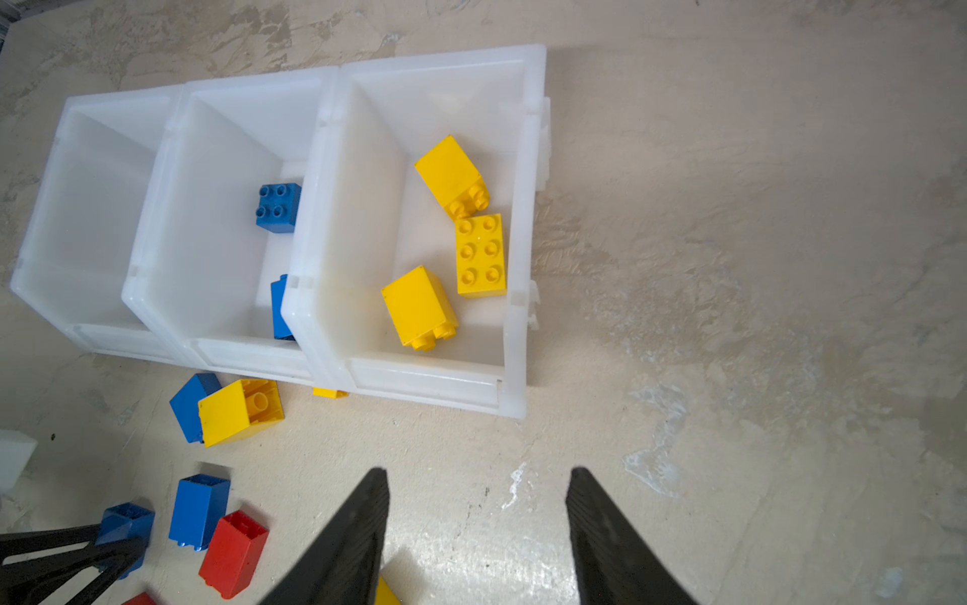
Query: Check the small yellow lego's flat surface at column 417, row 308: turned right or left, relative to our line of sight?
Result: Left.
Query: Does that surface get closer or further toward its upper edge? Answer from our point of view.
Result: Further.
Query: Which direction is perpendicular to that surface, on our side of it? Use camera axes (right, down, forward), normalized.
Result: x=-0.20, y=-0.15, z=-0.97
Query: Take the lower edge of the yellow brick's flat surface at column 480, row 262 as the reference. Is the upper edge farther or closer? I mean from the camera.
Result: Farther.
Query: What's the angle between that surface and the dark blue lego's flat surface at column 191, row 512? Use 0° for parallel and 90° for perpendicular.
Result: 1°.
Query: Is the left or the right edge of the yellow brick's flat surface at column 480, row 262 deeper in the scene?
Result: Left.
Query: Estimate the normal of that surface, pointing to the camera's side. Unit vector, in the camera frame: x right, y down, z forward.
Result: x=-0.21, y=-0.15, z=-0.97
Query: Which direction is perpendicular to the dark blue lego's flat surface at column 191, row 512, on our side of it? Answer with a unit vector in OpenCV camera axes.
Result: x=-0.22, y=-0.17, z=-0.96
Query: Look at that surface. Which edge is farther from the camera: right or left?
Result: Left.
